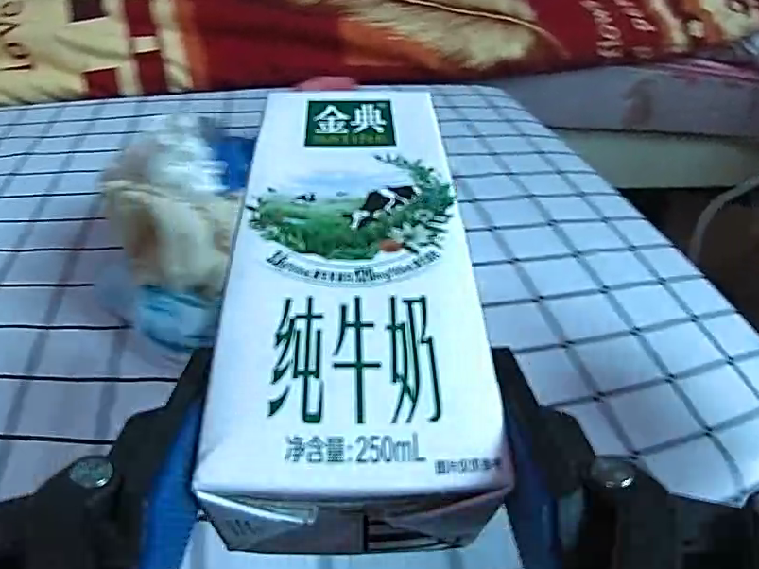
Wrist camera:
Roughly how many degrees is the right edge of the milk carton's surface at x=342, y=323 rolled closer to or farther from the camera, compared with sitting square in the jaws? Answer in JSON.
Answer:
{"direction": "none", "degrees": 0}
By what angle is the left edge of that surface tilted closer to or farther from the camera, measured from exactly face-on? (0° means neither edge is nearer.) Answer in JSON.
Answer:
{"direction": "none", "degrees": 0}
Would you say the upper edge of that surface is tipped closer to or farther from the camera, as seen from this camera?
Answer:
farther
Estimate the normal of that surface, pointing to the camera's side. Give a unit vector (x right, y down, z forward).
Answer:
[0.05, -0.67, -0.74]
